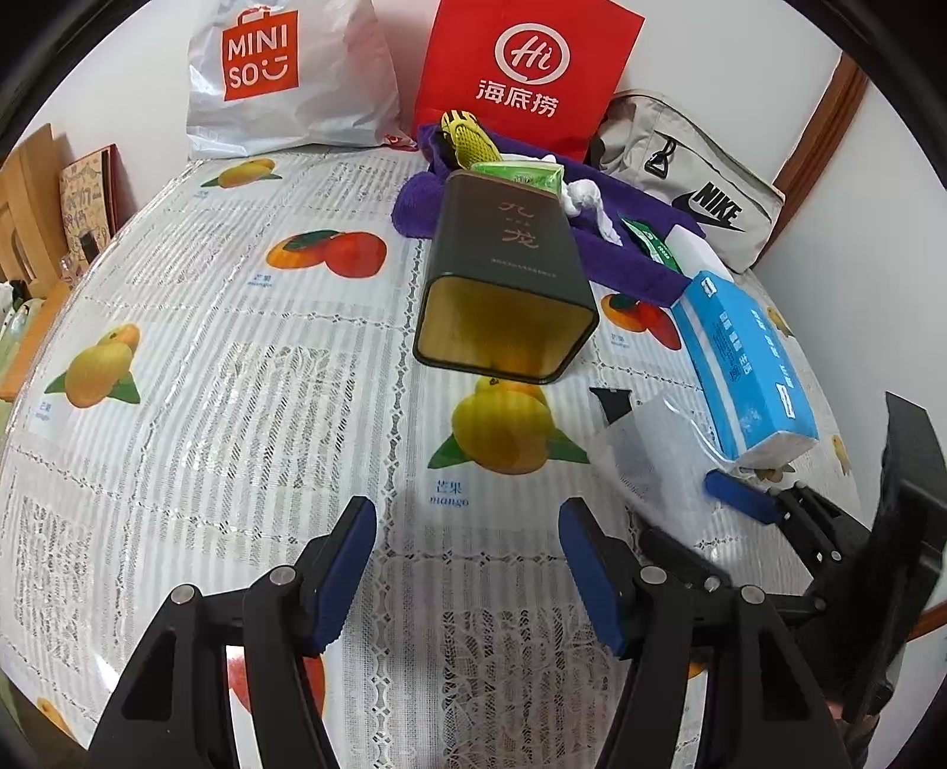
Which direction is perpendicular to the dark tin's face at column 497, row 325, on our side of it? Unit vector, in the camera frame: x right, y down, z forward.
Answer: [-0.02, 0.82, -0.57]
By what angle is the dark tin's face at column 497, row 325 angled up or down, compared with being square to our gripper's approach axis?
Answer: 44° down.
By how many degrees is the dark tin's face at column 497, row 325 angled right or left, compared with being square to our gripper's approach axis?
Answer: 2° left.
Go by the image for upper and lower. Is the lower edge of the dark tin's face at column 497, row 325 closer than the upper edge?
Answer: No.
